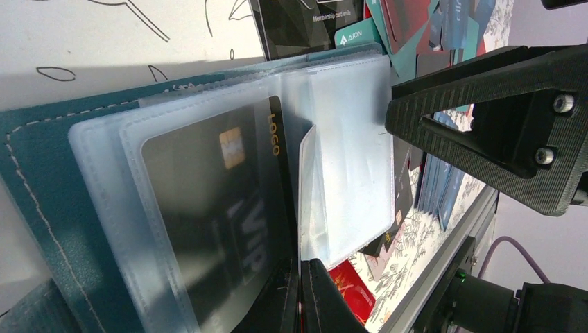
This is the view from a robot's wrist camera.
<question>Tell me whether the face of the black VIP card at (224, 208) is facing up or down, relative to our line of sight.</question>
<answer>Down.</answer>
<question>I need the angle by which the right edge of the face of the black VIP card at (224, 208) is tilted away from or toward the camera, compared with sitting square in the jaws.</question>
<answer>54 degrees away from the camera.</answer>
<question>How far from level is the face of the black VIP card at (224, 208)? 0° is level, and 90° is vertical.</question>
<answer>6 degrees.</answer>
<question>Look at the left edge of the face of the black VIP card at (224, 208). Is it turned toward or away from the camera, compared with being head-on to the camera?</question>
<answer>Toward the camera.</answer>
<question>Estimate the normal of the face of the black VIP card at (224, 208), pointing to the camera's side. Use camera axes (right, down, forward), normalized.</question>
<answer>x=0.79, y=0.12, z=-0.60</answer>
